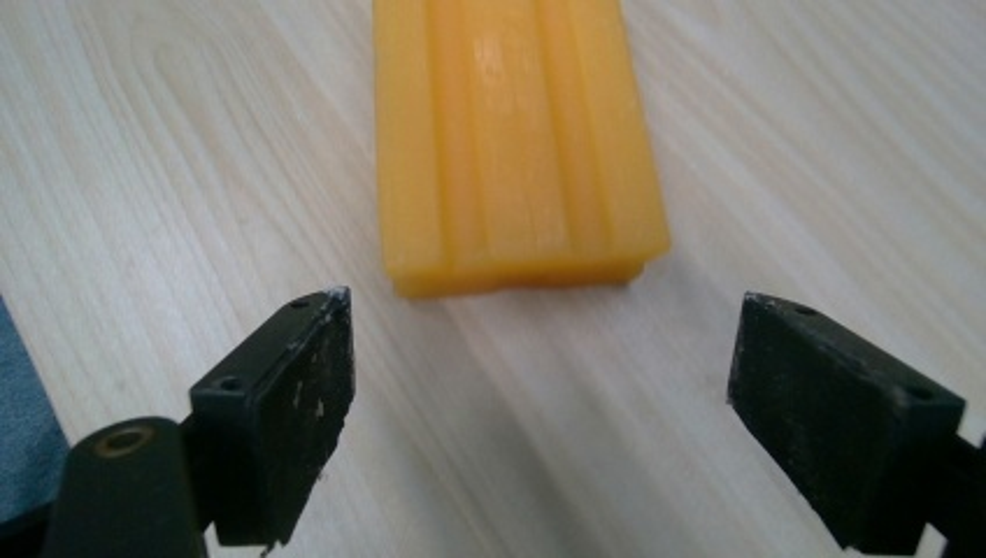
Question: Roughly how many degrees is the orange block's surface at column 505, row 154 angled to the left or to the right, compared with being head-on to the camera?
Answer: To the right by 6°

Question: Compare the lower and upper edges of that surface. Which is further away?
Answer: The upper edge

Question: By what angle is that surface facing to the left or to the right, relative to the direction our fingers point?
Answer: To the right by 4°

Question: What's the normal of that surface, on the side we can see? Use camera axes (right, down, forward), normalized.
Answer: [0.07, -0.31, -0.95]

